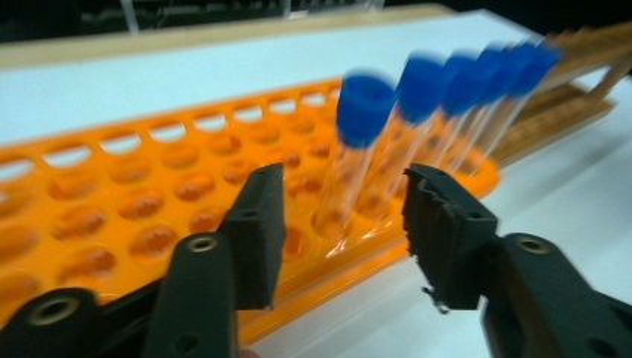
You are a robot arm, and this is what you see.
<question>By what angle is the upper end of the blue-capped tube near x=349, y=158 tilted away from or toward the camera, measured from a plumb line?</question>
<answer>Away by 1°</answer>
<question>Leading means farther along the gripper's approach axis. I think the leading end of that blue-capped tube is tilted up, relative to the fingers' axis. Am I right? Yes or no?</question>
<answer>No</answer>
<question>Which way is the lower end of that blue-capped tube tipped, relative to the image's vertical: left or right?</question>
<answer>Left</answer>
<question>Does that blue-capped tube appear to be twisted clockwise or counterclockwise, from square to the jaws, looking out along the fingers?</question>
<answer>Clockwise</answer>
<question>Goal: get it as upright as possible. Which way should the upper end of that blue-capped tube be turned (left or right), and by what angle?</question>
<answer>Turn it left by 2°</answer>
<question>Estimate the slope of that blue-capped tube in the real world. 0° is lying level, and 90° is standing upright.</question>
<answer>88°</answer>
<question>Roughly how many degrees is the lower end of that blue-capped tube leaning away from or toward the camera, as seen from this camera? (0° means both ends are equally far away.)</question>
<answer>Away by 43°</answer>
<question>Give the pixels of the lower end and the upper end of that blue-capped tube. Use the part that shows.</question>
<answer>x=325, y=238 and x=375, y=74</answer>
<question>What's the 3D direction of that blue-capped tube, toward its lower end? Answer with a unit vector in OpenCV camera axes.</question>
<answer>x=-0.15, y=0.70, z=0.70</answer>
